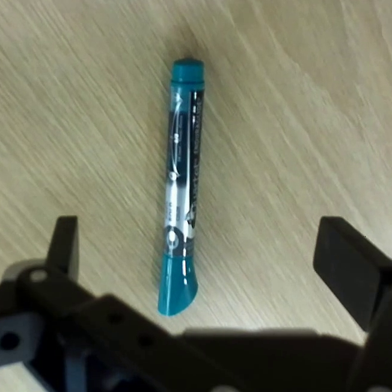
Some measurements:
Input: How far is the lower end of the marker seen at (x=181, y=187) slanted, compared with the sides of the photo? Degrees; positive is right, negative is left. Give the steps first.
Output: Ends: lower (x=174, y=316); upper (x=188, y=58)
Result: -3
